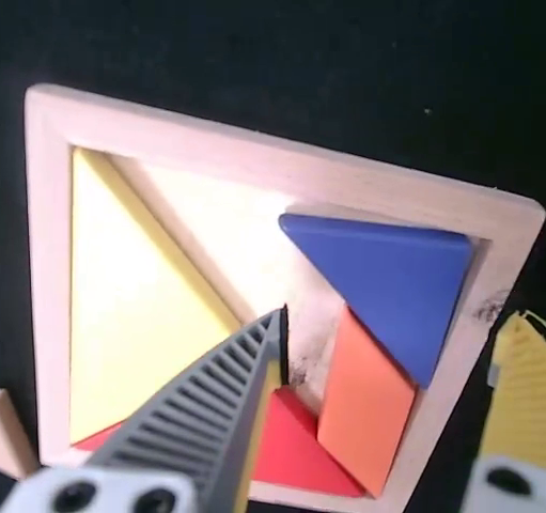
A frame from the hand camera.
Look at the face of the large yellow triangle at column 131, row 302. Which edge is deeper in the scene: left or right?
The left edge.
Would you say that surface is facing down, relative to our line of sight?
Yep.
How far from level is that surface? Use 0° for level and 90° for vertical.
2 degrees.
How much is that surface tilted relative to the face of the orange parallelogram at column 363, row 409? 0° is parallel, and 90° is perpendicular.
2 degrees.
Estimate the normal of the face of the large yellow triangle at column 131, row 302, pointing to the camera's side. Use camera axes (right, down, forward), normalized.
(-0.12, 0.42, -0.90)
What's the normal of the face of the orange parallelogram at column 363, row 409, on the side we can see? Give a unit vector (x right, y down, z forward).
(-0.09, 0.39, -0.91)
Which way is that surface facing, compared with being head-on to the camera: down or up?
Down.
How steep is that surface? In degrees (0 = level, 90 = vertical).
1 degree.
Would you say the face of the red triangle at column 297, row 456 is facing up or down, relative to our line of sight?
Down.
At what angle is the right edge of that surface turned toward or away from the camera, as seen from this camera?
Toward the camera by 6 degrees.
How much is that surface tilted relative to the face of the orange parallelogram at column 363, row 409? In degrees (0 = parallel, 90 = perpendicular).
3 degrees.
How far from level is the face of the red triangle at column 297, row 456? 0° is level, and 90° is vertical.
2 degrees.
